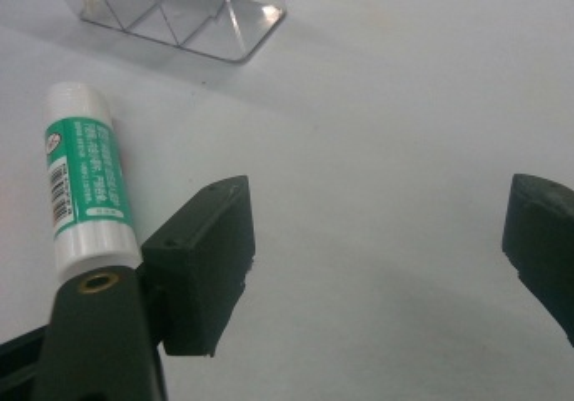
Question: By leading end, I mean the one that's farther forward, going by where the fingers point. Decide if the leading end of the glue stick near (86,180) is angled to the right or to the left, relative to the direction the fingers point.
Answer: left

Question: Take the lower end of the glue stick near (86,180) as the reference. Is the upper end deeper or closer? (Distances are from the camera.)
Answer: deeper

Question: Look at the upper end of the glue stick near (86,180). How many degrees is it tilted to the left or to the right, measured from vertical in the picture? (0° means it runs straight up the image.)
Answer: 10 degrees left

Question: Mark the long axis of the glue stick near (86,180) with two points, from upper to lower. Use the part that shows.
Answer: (69,82) and (103,273)

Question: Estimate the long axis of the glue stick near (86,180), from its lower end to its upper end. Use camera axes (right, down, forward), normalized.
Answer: (-0.38, -0.76, 0.52)

